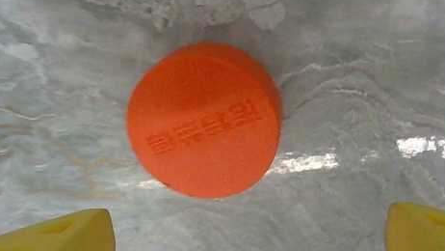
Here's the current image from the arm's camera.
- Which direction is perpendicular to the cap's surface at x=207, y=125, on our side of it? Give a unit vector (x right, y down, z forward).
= x=-0.18, y=0.38, z=-0.90
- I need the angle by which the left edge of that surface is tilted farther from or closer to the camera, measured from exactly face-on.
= 14° farther from the camera.
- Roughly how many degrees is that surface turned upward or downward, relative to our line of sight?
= 23° downward.
